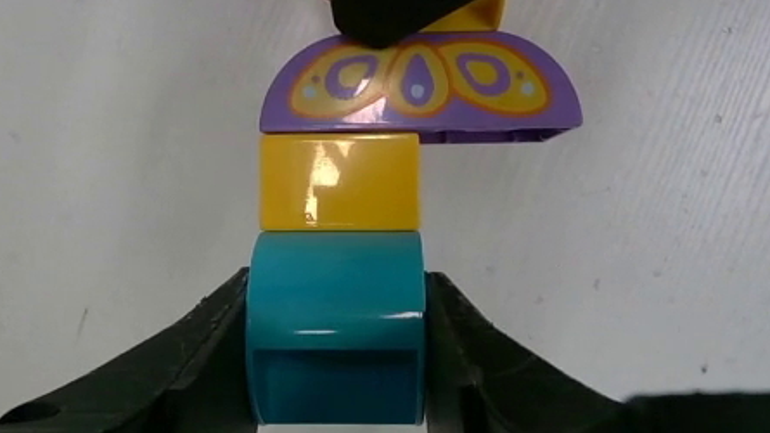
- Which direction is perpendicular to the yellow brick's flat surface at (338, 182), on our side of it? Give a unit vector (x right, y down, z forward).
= [0.00, 0.03, -1.00]
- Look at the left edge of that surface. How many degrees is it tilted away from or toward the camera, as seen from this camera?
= Away from the camera by 4°
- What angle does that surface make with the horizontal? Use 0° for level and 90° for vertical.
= 5°
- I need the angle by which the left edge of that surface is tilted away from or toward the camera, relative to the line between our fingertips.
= Away from the camera by 2°
